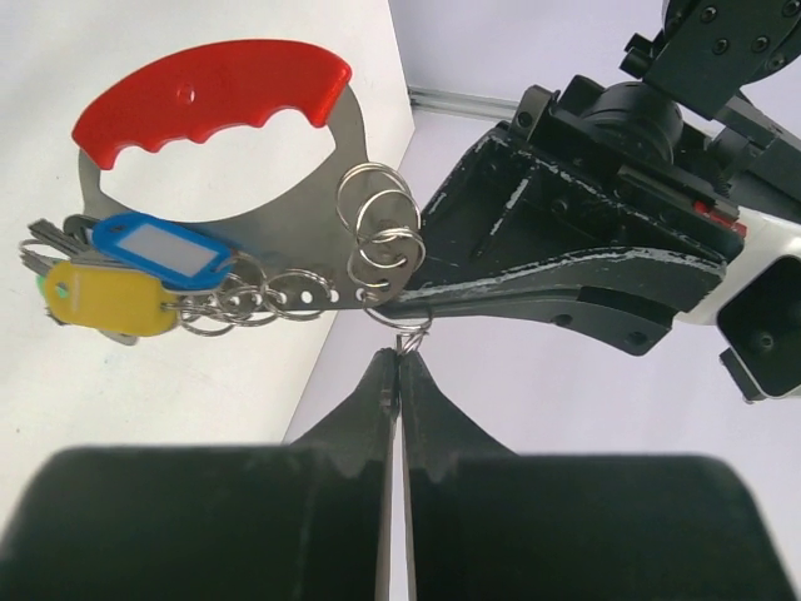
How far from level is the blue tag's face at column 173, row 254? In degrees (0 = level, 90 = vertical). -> 70°.
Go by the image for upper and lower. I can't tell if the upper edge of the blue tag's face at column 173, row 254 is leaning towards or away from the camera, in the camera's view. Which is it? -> Away from the camera.
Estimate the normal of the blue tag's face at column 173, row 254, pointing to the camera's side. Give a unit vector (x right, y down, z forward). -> [0.16, -0.31, -0.94]
